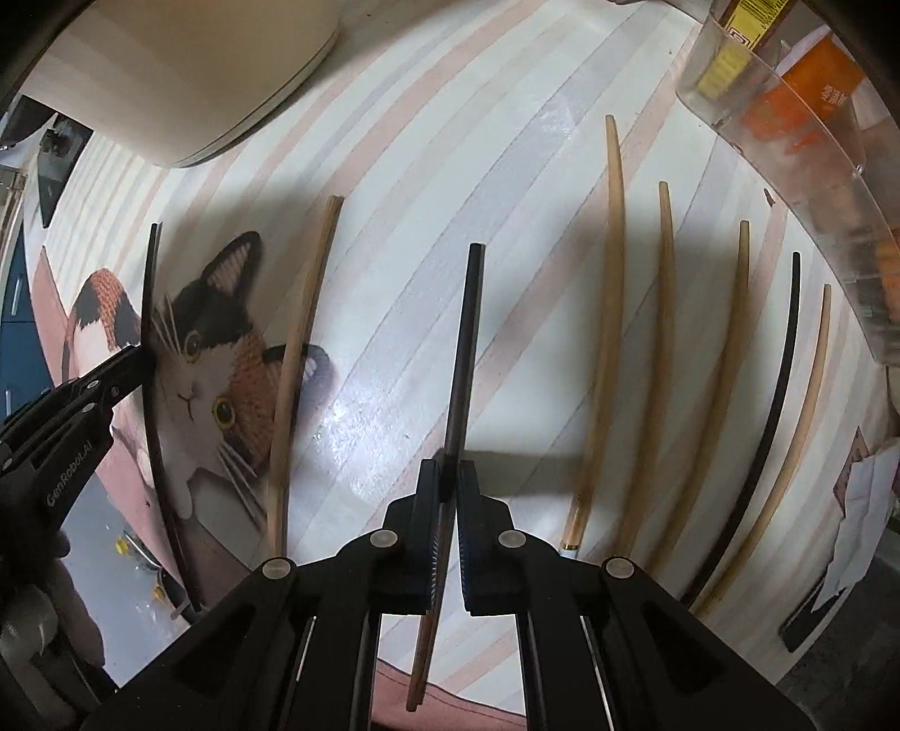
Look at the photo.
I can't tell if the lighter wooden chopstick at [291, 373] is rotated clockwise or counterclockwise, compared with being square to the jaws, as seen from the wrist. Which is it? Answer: clockwise
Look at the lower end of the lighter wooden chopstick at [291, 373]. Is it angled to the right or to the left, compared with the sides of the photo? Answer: to the left
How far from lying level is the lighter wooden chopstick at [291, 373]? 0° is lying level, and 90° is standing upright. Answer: 0°
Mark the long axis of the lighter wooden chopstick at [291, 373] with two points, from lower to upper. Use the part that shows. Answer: [274, 556] and [337, 195]
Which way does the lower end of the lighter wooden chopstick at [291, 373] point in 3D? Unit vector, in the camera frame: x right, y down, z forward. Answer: [-0.24, 0.97, 0.05]
